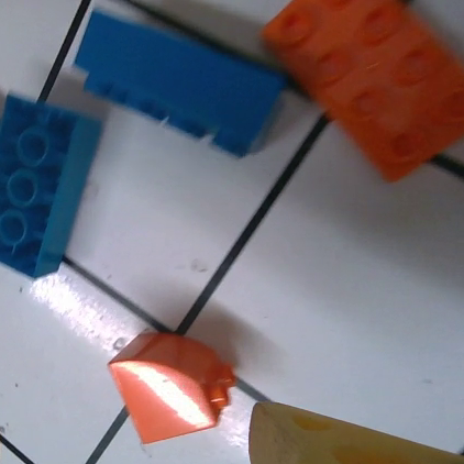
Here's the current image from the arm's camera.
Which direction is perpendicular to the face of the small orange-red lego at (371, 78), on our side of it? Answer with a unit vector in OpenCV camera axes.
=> x=-0.13, y=0.08, z=-0.99
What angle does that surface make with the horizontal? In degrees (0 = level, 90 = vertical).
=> 1 deg
